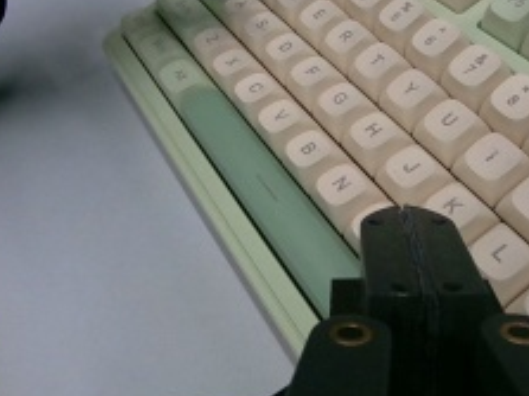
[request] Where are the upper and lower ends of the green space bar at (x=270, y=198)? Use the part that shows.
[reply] (x=188, y=91) and (x=348, y=298)
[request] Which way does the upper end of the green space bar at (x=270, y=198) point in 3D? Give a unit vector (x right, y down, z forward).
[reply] [-0.47, -0.62, 0.63]
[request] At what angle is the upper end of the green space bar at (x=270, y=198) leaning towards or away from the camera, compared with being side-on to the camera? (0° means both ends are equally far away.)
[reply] Away by 42°.
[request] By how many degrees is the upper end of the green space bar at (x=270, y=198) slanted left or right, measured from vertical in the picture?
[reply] Left by 38°.
